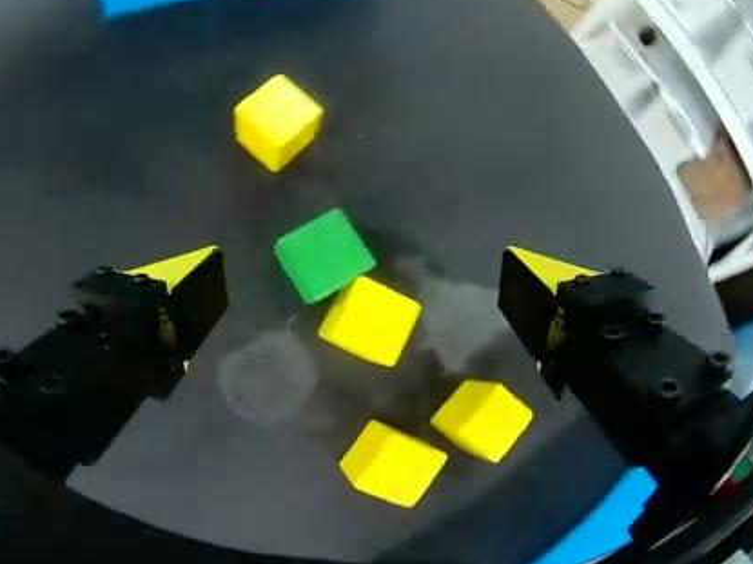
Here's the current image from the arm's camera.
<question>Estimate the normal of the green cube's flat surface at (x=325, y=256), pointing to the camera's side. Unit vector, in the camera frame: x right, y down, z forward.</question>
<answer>[0.20, -0.09, -0.97]</answer>
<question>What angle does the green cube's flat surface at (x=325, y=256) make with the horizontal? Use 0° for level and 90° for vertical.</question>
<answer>4°</answer>
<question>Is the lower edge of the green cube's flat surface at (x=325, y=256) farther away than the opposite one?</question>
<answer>No</answer>
